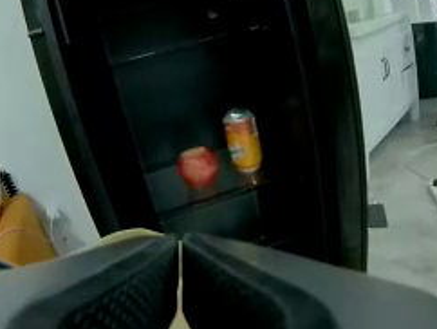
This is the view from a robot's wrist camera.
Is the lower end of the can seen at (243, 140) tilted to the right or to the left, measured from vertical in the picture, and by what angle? right by 13 degrees
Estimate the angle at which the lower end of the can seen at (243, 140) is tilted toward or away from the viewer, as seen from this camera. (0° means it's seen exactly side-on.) away by 18 degrees
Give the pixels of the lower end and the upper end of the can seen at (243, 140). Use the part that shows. (250, 172) and (236, 108)
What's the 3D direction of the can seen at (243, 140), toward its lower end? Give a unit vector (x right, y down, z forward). [0.22, 0.91, 0.36]
